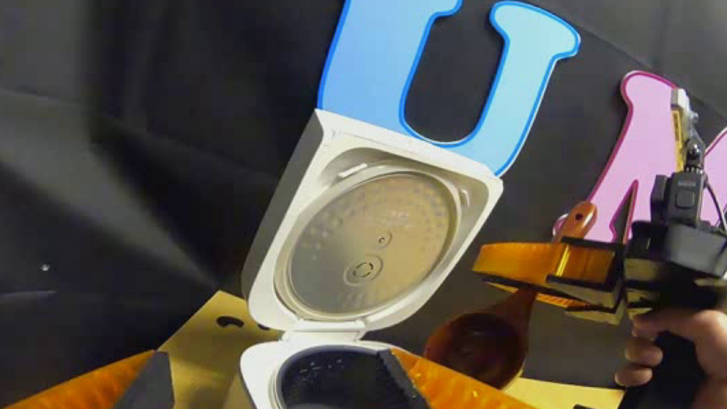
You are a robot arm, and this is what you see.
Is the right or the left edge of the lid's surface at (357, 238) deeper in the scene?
right
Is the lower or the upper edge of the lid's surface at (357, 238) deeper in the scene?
lower
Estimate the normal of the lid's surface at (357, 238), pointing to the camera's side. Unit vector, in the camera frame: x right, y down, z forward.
x=0.47, y=0.52, z=-0.72
